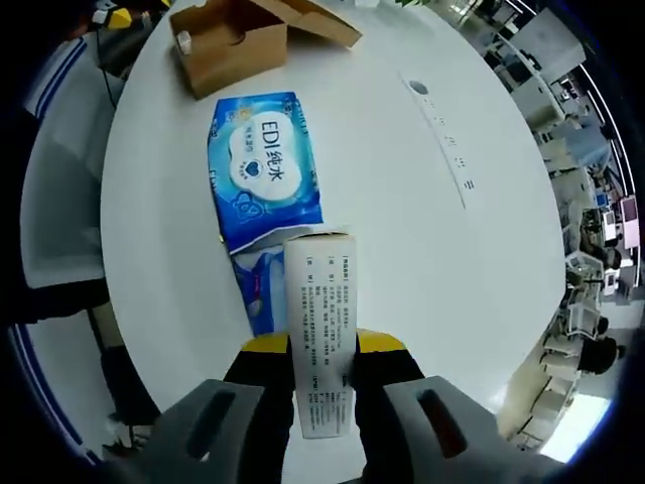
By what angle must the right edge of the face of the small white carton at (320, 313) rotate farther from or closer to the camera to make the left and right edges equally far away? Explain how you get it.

Normal (right, down, forward): x=0.10, y=-0.04, z=-0.99
Result: Turn it closer to the camera by 6°.

